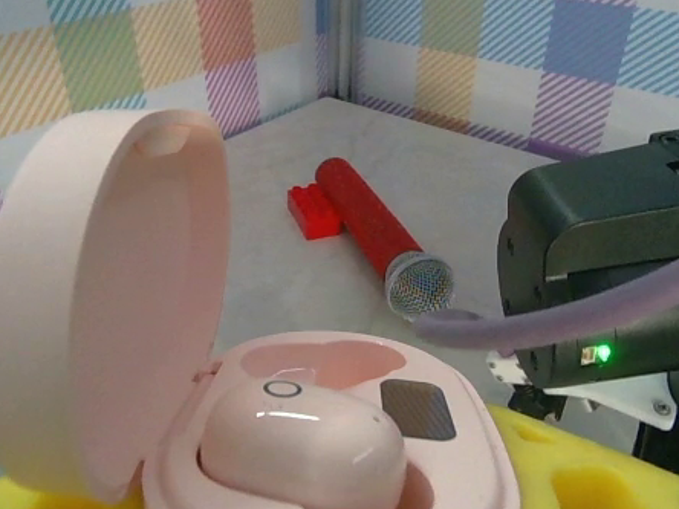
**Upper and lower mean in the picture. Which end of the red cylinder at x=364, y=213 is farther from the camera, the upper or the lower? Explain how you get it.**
Ends: upper x=325, y=162; lower x=403, y=265
Axis, lower to upper (right, down, forward): x=-0.33, y=-0.54, z=0.78
Result: Upper.

